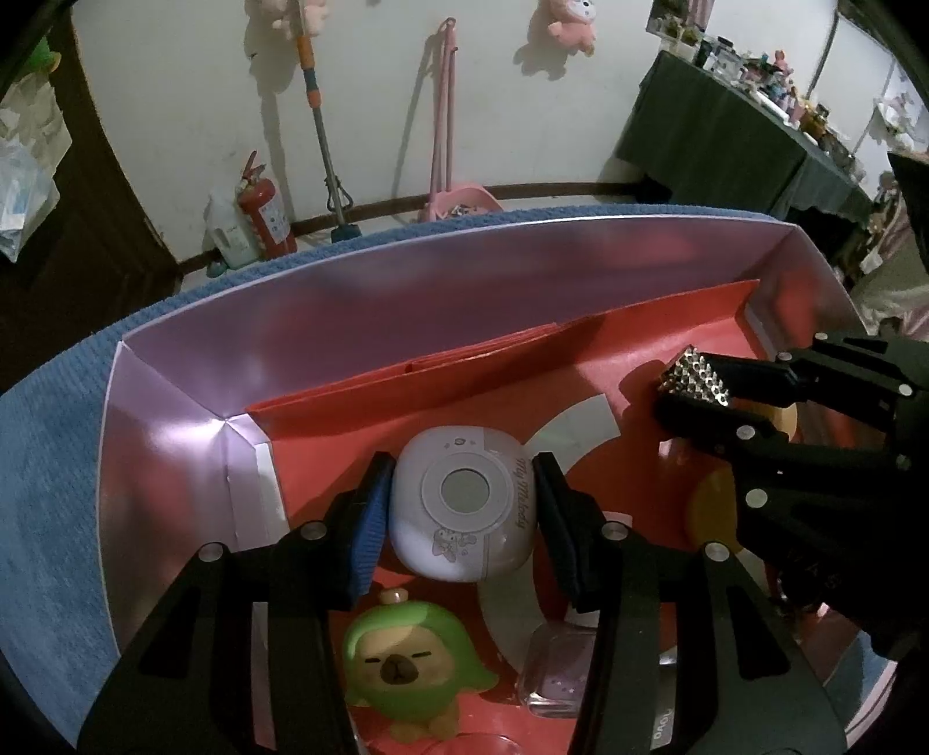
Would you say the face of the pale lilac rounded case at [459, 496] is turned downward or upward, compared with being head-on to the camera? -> Up.
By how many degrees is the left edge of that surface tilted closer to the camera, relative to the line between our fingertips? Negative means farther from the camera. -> 0
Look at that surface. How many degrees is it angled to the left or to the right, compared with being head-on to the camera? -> 0°.
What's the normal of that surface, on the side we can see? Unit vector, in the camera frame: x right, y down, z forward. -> [0.02, -0.56, -0.83]
